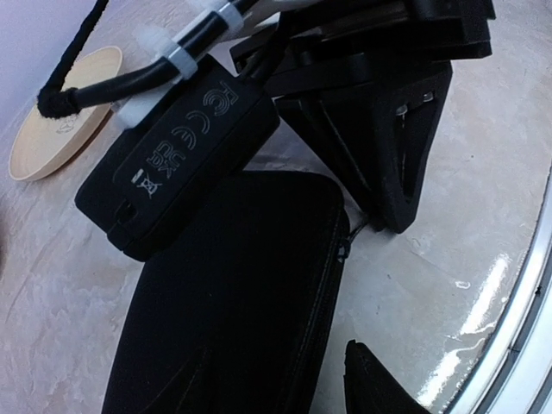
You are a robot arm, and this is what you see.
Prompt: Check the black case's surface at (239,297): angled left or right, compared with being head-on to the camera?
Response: left

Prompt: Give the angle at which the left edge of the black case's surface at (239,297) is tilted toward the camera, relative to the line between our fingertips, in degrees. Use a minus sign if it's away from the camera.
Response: -17

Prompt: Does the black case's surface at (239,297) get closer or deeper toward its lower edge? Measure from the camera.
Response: closer

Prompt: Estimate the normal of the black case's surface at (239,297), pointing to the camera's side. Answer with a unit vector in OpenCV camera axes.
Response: [-0.31, -0.44, -0.85]

